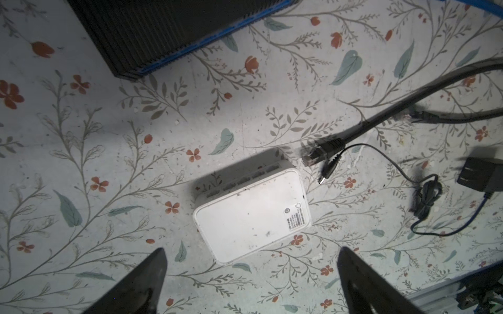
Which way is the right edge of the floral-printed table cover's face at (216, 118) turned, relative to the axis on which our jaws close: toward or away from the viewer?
Away.
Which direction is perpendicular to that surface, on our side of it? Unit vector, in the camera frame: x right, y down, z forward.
[0.18, 0.32, -0.93]
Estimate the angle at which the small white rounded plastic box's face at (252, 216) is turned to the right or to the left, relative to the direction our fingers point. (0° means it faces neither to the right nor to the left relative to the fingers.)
Right by 10°.
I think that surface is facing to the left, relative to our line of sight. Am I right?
Nope.
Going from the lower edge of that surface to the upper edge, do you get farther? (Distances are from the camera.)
Nope.
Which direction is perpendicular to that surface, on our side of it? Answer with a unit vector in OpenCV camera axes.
[0.19, 0.31, -0.93]
